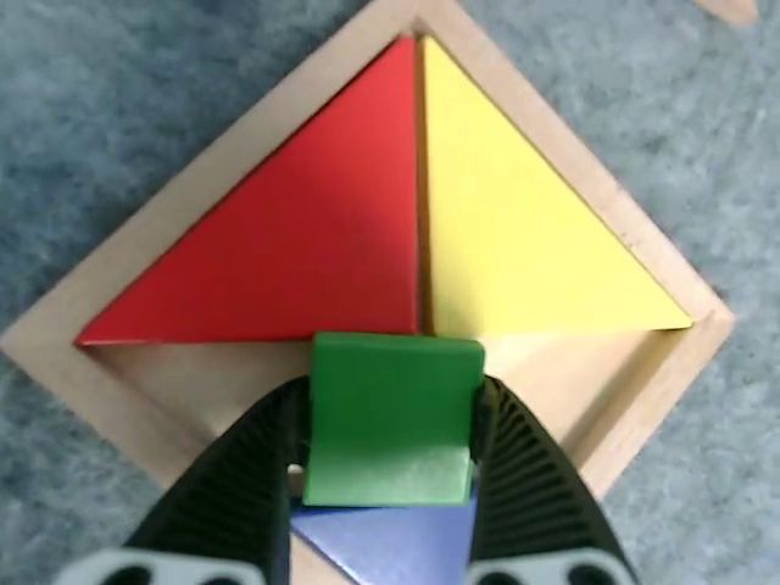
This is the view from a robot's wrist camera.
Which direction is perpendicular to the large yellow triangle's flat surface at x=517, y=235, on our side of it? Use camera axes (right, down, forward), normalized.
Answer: x=0.22, y=0.00, z=-0.97
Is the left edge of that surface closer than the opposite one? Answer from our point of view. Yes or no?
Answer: yes
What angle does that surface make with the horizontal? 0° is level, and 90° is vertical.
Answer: 1 degree
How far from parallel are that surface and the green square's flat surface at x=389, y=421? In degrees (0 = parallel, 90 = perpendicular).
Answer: 6 degrees
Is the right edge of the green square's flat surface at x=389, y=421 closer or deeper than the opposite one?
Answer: deeper
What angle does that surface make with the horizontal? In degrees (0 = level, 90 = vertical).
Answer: 6 degrees
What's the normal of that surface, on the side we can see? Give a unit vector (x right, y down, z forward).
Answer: x=0.14, y=0.06, z=-0.99
